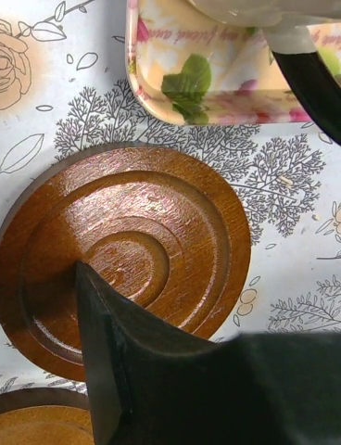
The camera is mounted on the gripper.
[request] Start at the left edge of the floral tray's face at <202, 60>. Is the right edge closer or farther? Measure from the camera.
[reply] farther
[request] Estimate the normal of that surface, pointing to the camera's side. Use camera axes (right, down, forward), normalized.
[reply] (0.48, 0.37, -0.79)
